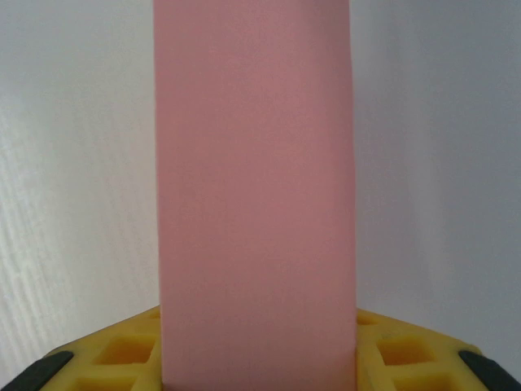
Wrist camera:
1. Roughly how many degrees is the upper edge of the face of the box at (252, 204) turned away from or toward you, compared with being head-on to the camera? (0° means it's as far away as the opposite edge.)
toward by 2 degrees
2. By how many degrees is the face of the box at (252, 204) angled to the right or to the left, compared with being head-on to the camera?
right by 3 degrees
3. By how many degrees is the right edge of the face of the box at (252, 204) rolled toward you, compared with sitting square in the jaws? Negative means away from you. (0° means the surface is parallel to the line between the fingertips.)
-5
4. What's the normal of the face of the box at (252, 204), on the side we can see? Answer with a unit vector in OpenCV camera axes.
[0.08, 0.01, -1.00]
